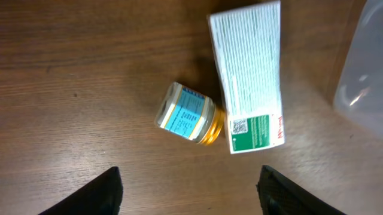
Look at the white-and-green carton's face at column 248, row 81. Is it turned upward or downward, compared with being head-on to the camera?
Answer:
Downward
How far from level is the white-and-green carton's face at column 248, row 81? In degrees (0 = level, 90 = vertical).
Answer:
4°
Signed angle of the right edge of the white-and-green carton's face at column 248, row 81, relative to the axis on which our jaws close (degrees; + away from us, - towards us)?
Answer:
-1
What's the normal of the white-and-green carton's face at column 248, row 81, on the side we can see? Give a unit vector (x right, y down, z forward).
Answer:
x=-0.03, y=0.35, z=-0.94
